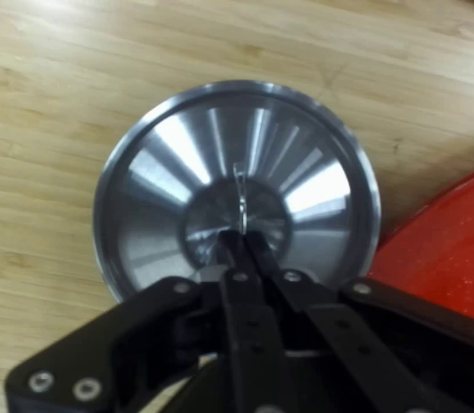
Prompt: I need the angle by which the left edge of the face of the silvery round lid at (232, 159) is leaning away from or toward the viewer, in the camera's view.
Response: toward by 6 deg

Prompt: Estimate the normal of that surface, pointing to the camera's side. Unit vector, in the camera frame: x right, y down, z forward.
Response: x=0.11, y=0.23, z=-0.97

